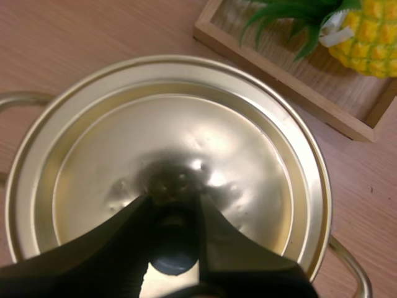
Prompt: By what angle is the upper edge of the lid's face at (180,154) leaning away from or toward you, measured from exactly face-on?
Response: 7° toward me.

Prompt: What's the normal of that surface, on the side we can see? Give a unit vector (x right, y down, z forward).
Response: (0.03, 0.10, -0.99)

